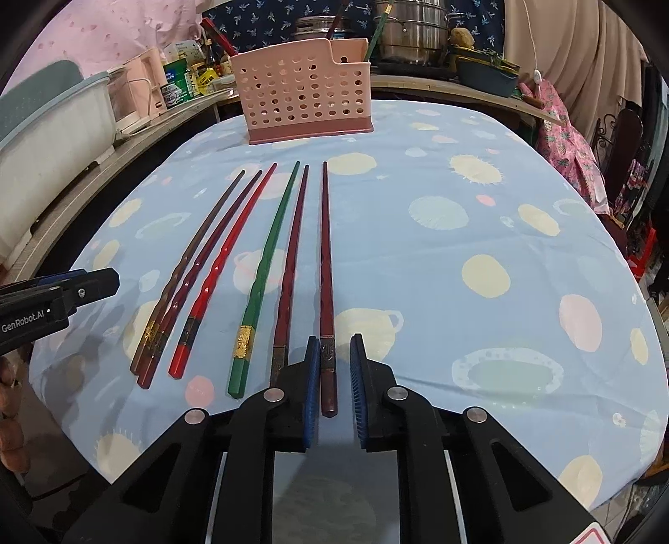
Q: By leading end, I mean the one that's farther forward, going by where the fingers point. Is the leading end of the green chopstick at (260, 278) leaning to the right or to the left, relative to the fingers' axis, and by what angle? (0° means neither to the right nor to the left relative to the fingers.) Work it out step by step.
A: Ends: upper (298, 161); lower (234, 398)
Axis, lower to upper (right, down, forward): x=0.04, y=-0.75, z=0.66
Fingers: x=0.00, y=-0.22, z=0.97
Result: right by 2°
